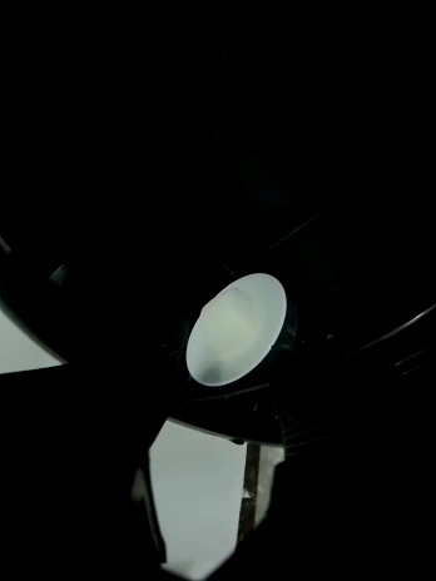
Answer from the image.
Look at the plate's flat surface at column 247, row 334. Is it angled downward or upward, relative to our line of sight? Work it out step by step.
Normal (right, down, forward): [-0.63, -0.57, -0.53]
Result: Up
